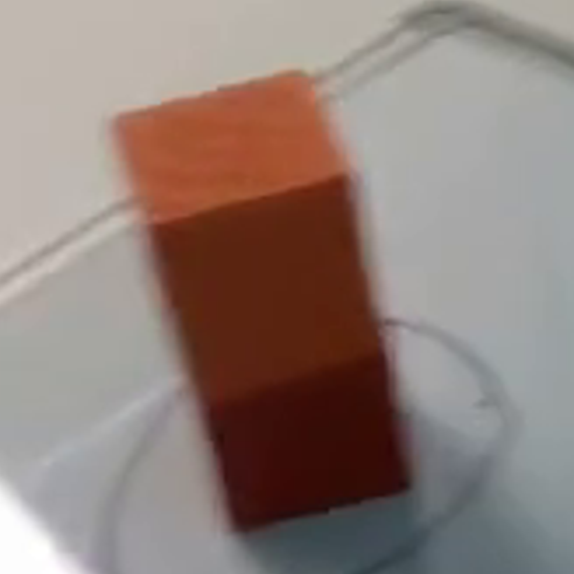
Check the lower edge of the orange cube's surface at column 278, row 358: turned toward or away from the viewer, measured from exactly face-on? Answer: away
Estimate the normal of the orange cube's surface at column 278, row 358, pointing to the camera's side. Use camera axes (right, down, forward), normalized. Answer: x=0.22, y=0.59, z=-0.77
